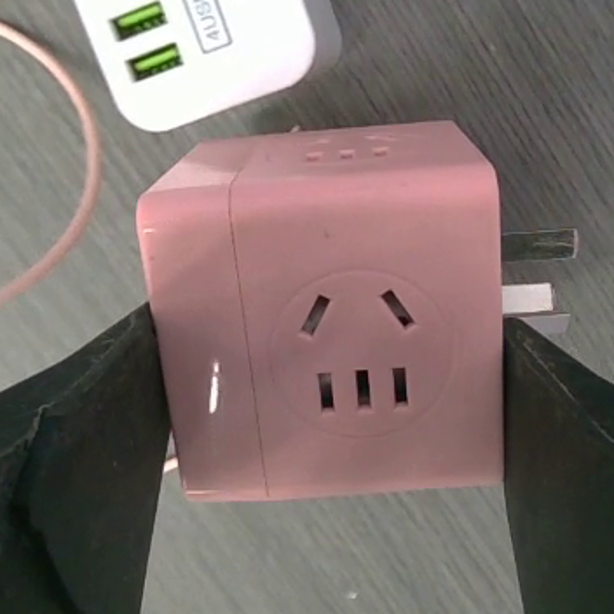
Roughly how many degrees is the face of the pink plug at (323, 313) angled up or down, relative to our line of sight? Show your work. Normal (right, down, forward): x=-0.07, y=0.32, z=-0.94
Result: Down by 19 degrees.
